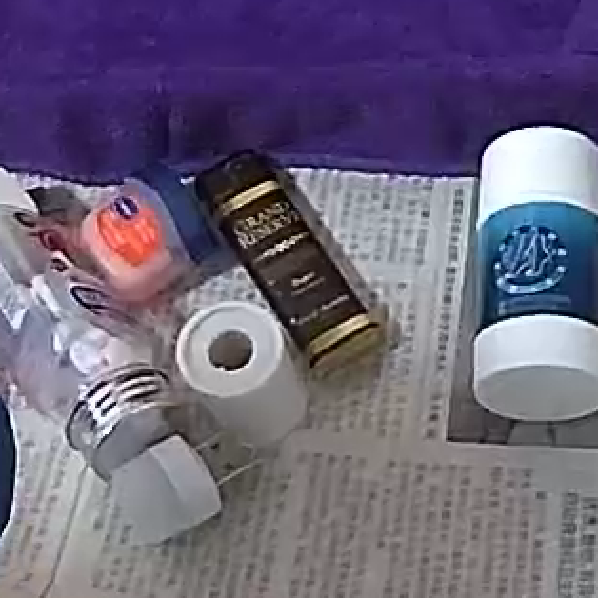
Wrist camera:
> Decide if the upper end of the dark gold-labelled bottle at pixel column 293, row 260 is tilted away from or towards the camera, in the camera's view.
away
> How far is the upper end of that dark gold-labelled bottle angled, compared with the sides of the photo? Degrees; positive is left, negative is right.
32
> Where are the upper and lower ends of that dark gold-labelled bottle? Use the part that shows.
column 229, row 155 and column 360, row 363
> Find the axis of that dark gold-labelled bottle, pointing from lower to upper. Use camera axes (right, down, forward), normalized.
x=-0.45, y=-0.73, z=0.51
